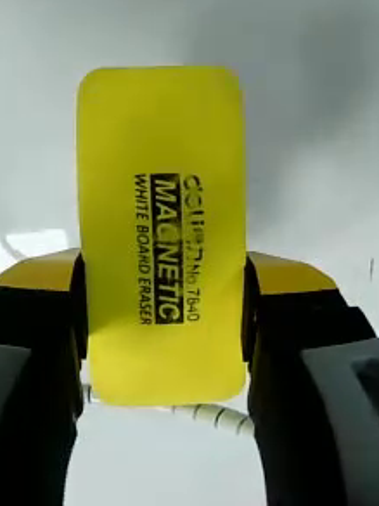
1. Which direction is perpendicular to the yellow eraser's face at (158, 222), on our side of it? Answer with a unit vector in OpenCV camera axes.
x=0.09, y=0.22, z=-0.97
